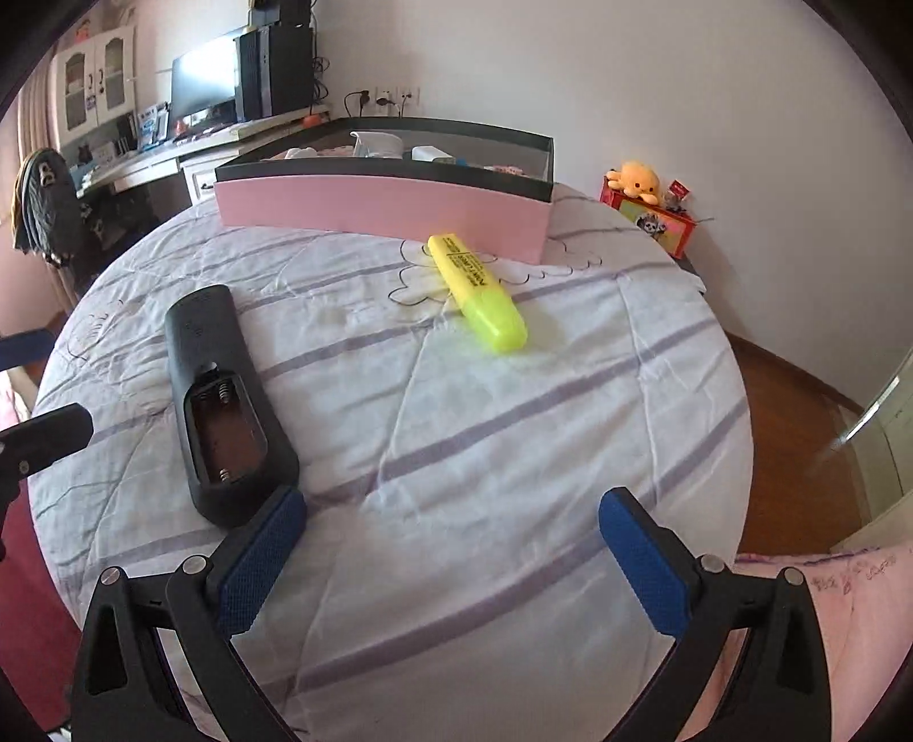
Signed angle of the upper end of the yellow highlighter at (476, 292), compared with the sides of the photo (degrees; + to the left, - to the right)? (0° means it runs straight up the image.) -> 32
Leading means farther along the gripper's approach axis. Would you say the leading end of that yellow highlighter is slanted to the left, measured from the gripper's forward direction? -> yep
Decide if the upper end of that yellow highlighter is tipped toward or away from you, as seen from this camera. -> away
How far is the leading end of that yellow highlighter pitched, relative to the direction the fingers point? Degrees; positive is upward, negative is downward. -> 38
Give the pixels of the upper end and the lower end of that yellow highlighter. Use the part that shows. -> (437, 232) and (513, 353)
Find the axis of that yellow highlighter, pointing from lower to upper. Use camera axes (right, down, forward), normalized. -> x=-0.31, y=-0.72, z=0.62
